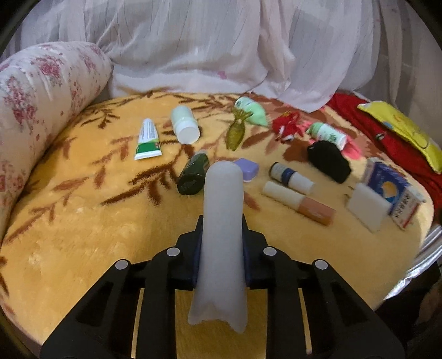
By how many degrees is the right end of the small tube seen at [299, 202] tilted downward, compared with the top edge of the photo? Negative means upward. 26
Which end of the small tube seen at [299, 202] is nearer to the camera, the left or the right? The right end
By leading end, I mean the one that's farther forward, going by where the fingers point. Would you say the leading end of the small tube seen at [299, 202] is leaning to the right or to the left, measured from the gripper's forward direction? Left
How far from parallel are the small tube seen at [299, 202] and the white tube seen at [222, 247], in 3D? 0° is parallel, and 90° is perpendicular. 49°
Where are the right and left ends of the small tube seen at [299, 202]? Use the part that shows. [332, 219] and [264, 186]
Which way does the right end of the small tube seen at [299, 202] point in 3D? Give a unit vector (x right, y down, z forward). [0.70, 0.37, -0.60]
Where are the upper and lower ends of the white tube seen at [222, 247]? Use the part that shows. [224, 161] and [219, 332]
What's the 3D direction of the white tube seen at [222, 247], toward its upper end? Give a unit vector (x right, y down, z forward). [0.03, -0.76, 0.64]
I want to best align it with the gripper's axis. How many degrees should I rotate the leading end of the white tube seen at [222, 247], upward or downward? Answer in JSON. {"turn": "down", "degrees": 34}
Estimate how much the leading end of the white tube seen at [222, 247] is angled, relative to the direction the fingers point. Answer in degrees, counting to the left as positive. -2
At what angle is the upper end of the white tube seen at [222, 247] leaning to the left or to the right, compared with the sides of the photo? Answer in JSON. {"direction": "right", "degrees": 2}
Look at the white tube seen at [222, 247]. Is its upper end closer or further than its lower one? Further
